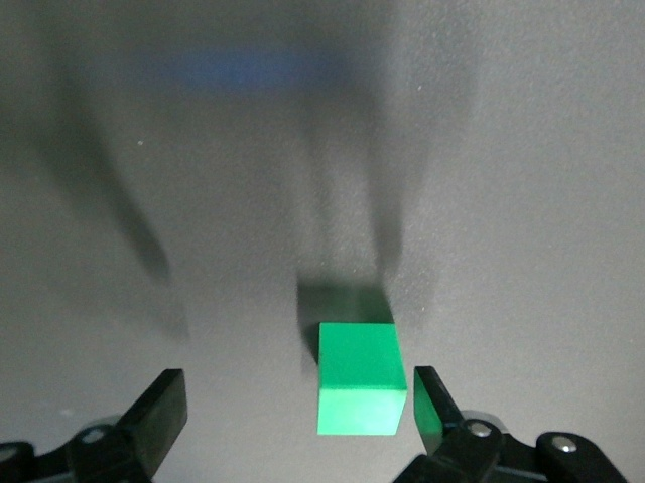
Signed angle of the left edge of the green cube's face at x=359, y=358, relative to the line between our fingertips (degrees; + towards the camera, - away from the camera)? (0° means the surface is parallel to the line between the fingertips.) 2
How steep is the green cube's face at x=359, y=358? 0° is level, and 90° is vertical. 89 deg
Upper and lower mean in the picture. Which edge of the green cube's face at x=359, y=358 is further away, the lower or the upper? The upper edge
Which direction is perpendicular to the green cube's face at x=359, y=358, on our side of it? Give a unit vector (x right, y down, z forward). [0.01, -0.81, -0.58]
